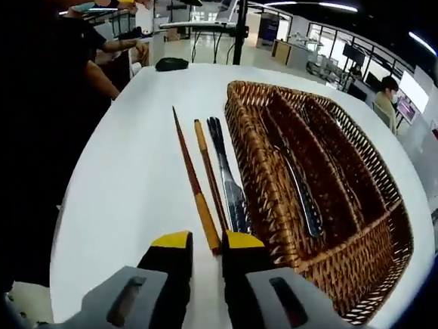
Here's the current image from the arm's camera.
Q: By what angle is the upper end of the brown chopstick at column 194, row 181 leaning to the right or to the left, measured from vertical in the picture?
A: To the left by 17°
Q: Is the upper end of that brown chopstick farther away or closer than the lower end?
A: Farther away
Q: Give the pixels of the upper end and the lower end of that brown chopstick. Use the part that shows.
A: column 172, row 107 and column 218, row 254
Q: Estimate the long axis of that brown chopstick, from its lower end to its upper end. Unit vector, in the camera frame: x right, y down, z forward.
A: [-0.34, -0.74, 0.58]
